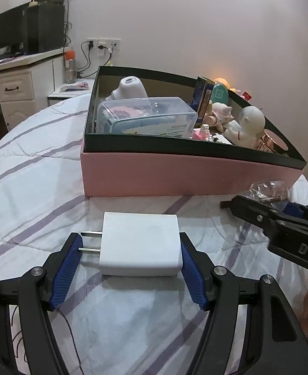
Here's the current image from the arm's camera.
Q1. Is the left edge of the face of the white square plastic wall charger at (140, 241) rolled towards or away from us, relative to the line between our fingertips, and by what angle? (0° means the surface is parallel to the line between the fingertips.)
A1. Towards us by 4°.

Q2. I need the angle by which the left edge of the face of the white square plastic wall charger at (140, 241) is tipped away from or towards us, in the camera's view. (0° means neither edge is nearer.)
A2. Towards us by 9°.

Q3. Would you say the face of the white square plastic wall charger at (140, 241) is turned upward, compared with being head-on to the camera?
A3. Yes.

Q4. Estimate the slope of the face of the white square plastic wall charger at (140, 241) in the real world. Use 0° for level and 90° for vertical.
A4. 3°.

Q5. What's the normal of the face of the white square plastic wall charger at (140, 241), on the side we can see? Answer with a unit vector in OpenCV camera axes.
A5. x=0.20, y=-0.64, z=-0.74

